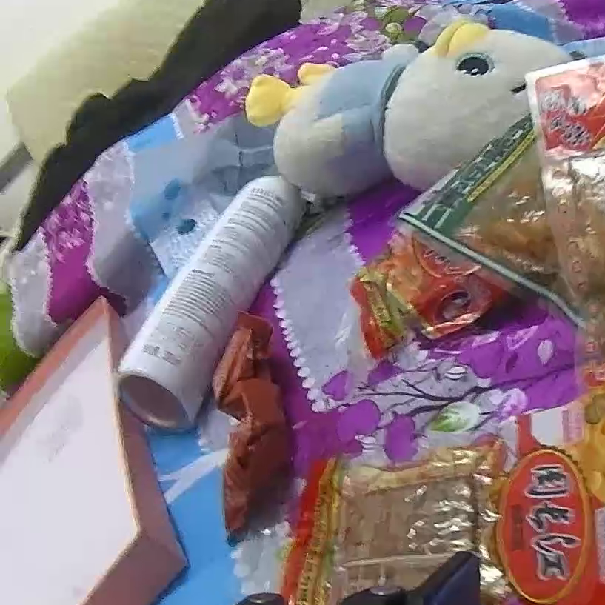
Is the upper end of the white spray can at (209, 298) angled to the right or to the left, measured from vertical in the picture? right
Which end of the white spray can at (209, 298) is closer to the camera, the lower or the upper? the lower end
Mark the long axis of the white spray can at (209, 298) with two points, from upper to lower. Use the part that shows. (289, 182) and (144, 422)
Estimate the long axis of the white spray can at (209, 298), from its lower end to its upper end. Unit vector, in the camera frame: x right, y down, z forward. (0.33, -0.67, 0.67)
